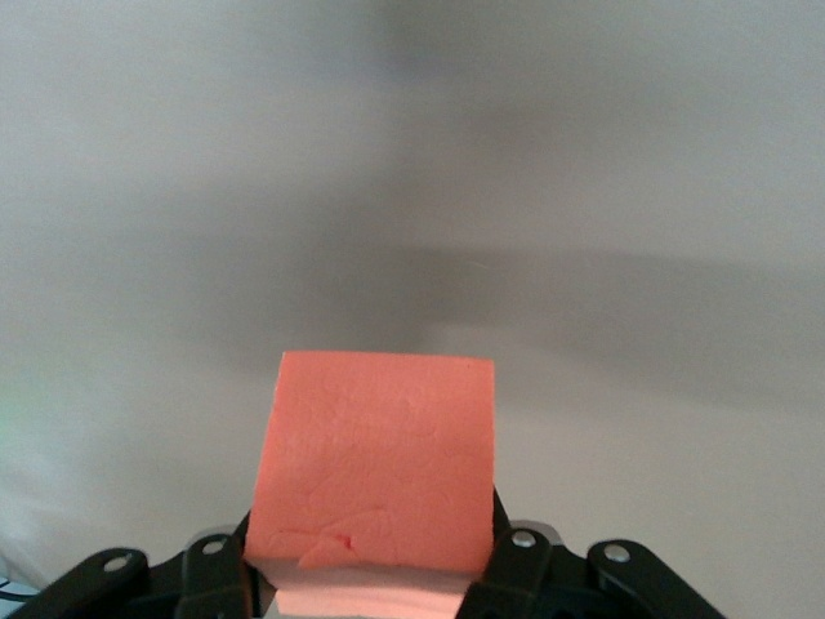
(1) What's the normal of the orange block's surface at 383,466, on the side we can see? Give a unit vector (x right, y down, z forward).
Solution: [0.00, -0.64, -0.76]
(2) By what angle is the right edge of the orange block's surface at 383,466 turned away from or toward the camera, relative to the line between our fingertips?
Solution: 0°.
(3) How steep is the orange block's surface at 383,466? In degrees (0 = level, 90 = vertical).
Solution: 77°.
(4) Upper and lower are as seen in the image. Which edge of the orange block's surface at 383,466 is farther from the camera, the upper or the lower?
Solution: The upper edge.
